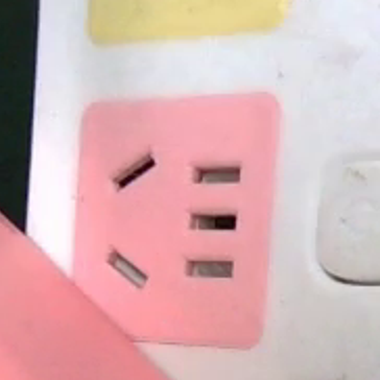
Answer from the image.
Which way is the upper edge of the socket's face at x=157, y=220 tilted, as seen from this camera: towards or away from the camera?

Away.

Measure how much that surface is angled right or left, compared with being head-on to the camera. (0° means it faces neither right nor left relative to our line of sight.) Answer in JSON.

{"direction": "left", "degrees": 41}

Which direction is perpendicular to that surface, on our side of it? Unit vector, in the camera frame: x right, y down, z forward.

[-0.62, -0.25, -0.75]

